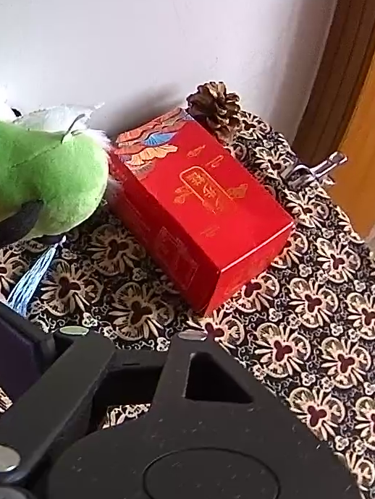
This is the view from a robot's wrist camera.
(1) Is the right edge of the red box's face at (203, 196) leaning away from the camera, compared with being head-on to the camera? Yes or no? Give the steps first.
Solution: Normal (right, down, forward): (0.26, -0.62, -0.74)
Result: Yes.
